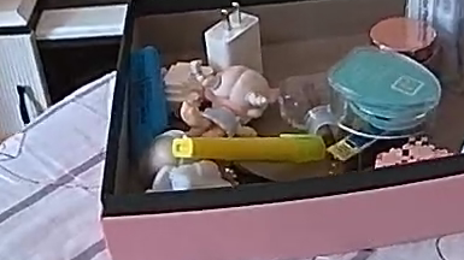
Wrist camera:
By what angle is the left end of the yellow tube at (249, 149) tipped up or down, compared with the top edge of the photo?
0 degrees.
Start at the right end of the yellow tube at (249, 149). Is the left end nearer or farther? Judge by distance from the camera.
Nearer.
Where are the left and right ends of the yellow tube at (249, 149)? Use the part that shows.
(171, 148) and (327, 147)
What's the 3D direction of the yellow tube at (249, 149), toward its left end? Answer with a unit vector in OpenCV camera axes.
x=-0.81, y=-0.01, z=-0.59
